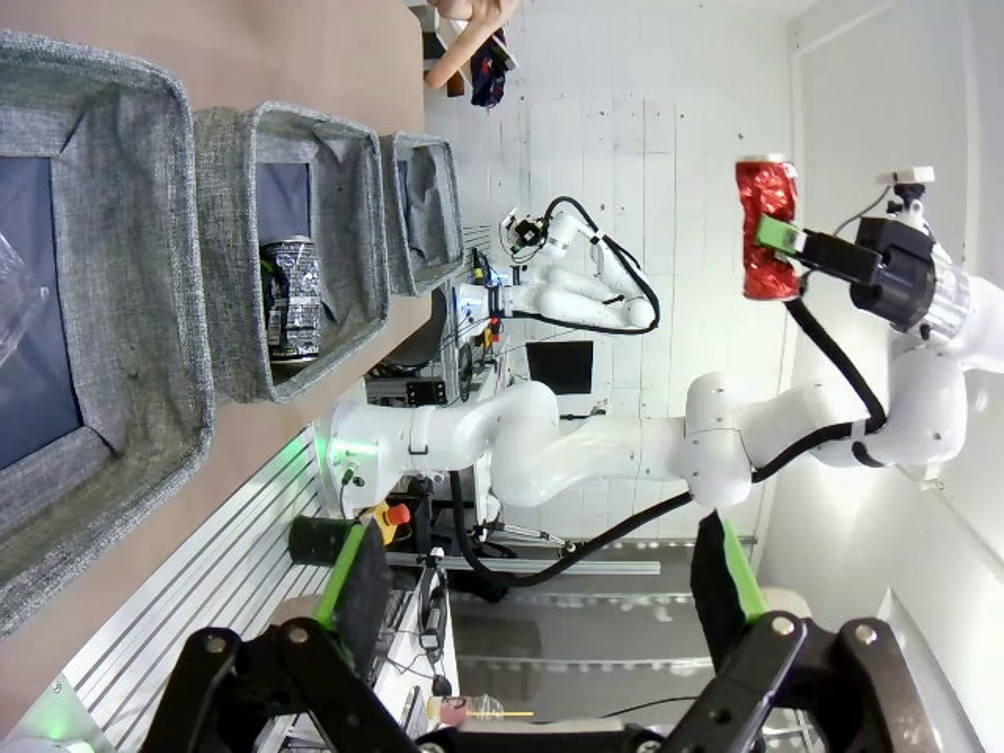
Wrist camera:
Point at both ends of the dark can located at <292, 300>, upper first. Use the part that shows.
<290, 237> and <295, 363>
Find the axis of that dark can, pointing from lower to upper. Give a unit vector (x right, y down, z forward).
x=-0.04, y=-0.99, z=-0.12
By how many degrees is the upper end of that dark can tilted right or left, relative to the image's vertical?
left by 3 deg
